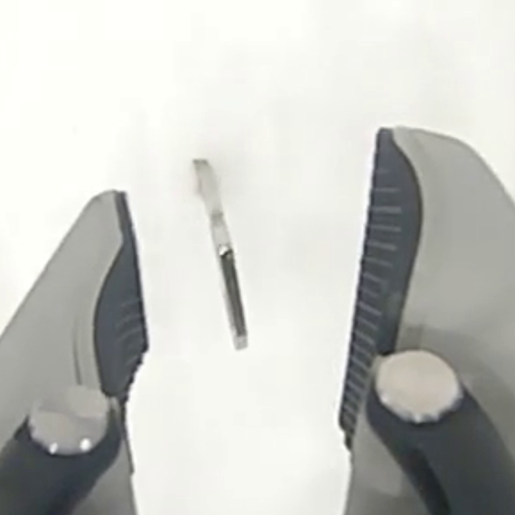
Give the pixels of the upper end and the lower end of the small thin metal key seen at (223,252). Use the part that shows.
(202,157) and (244,347)
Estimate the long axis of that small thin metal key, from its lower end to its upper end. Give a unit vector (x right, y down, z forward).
x=-0.18, y=-0.88, z=-0.45
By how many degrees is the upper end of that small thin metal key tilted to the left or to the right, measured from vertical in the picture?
13° left
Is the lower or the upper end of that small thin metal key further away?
lower
